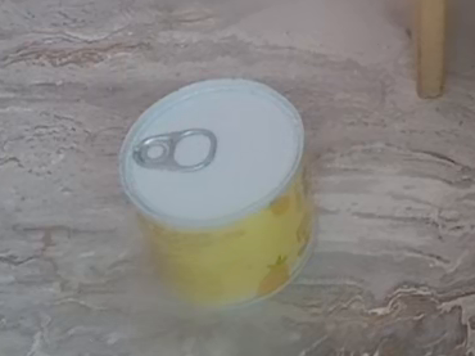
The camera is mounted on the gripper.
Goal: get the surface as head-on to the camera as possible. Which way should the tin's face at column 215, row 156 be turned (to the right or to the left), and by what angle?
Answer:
turn it 14 deg to the right
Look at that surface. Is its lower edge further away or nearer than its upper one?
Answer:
nearer
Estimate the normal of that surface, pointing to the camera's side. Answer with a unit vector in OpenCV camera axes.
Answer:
x=-0.18, y=-0.59, z=-0.79
